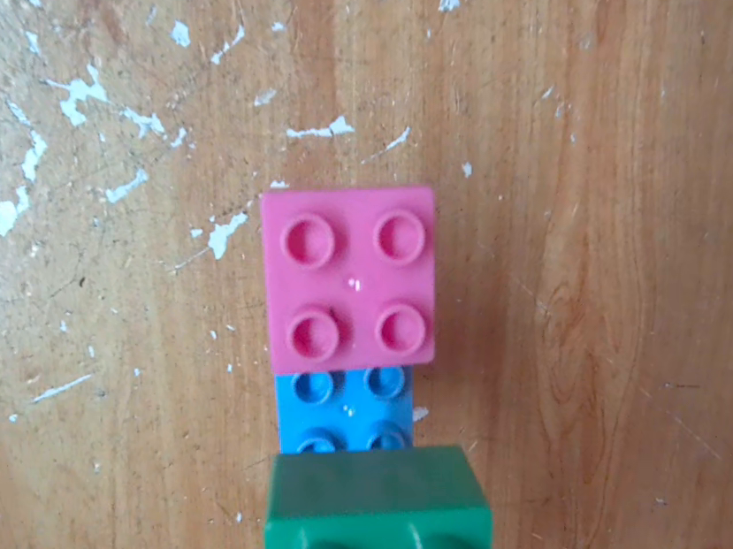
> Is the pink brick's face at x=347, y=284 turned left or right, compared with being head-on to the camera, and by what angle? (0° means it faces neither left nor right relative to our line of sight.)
Right by 5 degrees
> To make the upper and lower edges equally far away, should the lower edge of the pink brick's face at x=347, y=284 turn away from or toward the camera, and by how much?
Turn it toward the camera by 7 degrees
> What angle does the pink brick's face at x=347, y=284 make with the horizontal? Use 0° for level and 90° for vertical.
6 degrees
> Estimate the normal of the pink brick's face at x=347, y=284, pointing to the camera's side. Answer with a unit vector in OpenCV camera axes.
(0.12, 0.10, -0.99)
